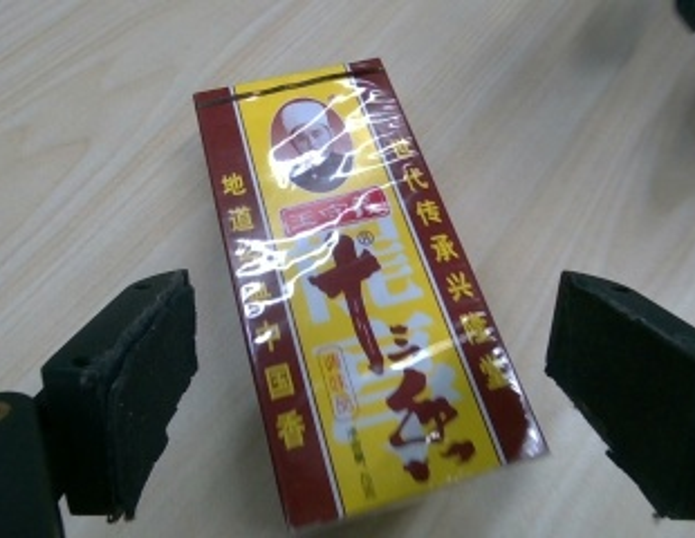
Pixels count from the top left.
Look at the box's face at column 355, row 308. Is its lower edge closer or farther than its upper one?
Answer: closer
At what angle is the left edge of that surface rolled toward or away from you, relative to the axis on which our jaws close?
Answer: 0 deg
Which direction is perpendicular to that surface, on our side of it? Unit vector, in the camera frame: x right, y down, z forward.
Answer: (0.03, -0.40, -0.92)
